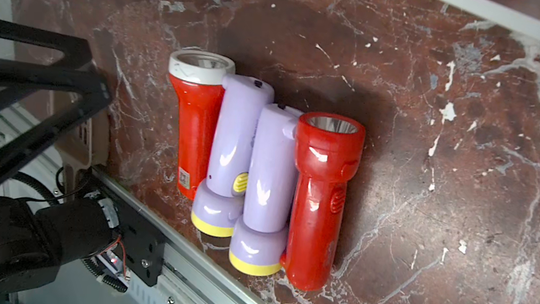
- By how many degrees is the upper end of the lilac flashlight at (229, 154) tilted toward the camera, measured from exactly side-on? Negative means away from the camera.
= 24
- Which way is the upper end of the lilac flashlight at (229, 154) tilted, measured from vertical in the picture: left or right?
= Right.
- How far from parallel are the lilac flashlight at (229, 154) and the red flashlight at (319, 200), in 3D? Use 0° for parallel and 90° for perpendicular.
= 12°.
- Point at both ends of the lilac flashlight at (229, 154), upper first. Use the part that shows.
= (248, 76) and (210, 235)
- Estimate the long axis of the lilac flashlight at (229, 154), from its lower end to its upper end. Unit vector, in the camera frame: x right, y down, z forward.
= [0.26, -0.90, -0.35]
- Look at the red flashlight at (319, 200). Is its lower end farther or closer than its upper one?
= Farther.
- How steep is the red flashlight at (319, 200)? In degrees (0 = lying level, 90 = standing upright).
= 6°.
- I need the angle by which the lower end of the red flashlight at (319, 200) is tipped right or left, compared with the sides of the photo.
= Left by 9°.
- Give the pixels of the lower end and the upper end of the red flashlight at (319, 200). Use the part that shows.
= (305, 290) and (333, 113)
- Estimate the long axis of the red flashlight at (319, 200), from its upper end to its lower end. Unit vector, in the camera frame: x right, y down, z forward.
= [-0.08, 0.90, 0.43]
